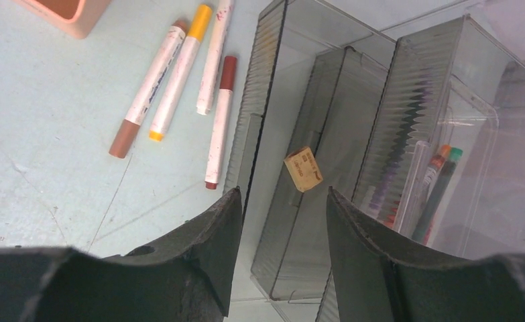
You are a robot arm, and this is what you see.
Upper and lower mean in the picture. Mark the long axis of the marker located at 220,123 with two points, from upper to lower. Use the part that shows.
231,56 and 210,189
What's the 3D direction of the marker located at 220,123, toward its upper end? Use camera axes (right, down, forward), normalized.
x=0.17, y=-0.98, z=-0.09
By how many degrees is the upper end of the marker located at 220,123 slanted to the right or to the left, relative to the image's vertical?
9 degrees to the right
